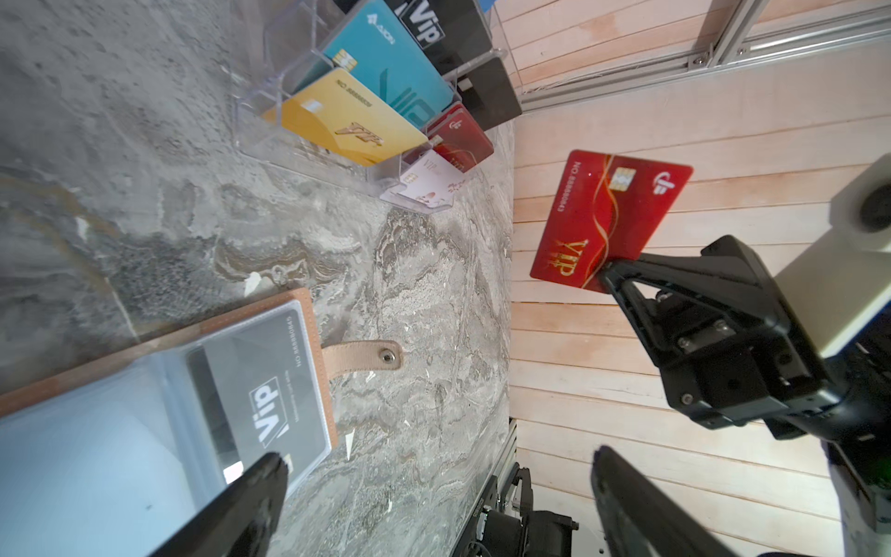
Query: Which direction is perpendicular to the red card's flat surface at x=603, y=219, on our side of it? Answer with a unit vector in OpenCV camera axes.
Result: x=-0.24, y=0.70, z=-0.67
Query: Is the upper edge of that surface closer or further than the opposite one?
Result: Closer
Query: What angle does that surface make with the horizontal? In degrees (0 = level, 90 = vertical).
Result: 86 deg
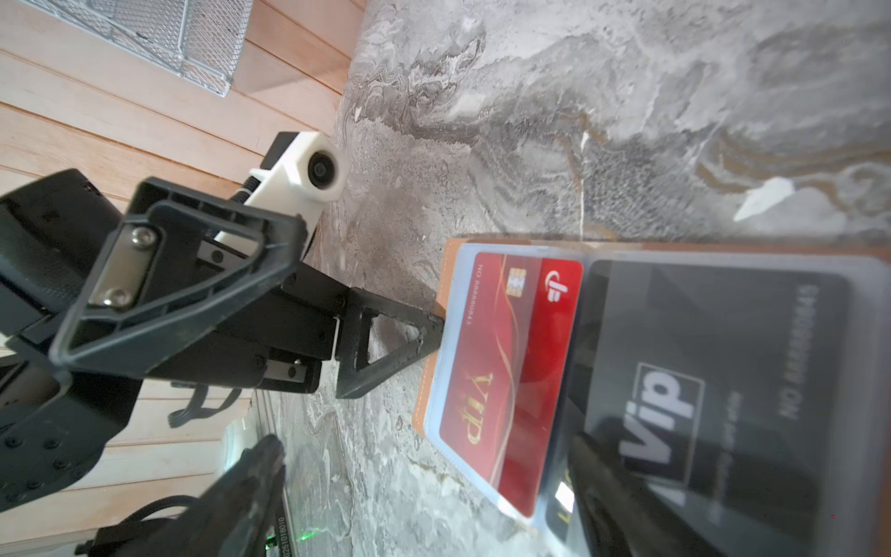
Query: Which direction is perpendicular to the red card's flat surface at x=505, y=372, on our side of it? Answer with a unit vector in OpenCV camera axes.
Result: x=-0.78, y=-0.19, z=-0.59
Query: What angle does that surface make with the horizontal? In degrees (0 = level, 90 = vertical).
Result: 2 deg
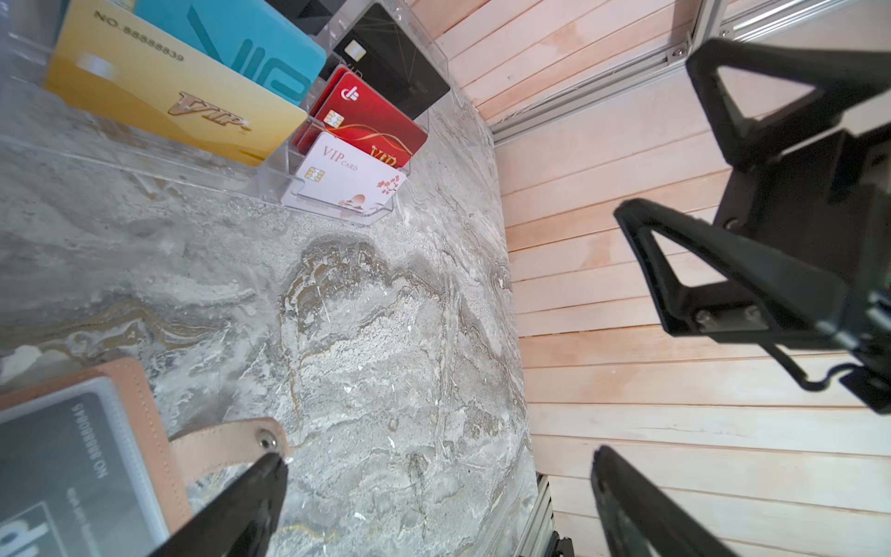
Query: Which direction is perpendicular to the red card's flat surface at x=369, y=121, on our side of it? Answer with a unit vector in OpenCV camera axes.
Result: x=0.47, y=0.83, z=-0.29
